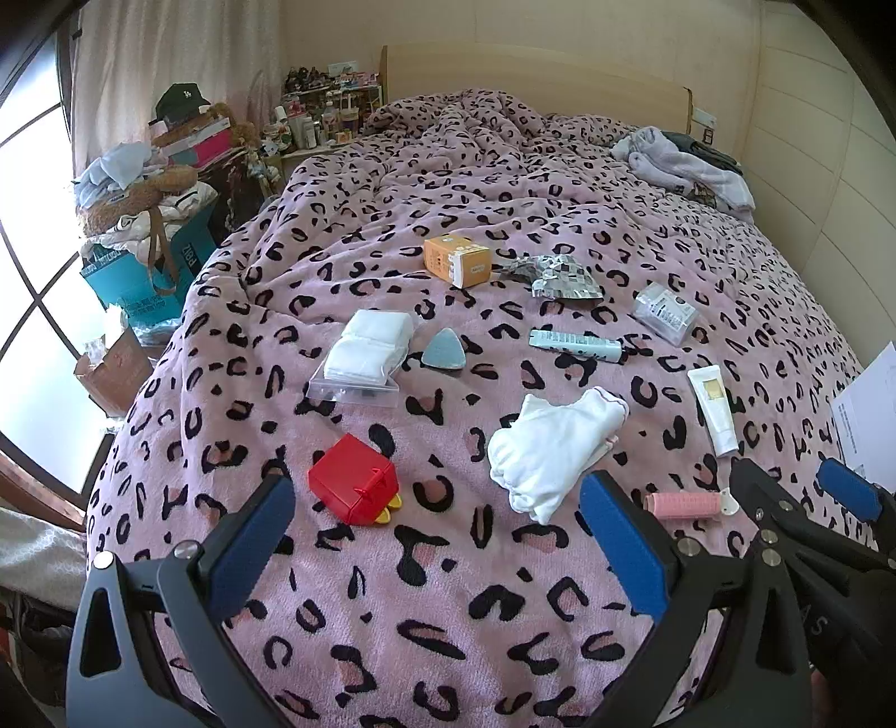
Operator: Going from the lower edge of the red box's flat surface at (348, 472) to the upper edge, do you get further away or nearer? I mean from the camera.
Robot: Further away
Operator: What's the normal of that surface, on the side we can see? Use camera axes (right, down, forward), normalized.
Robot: [0.22, -0.69, -0.70]
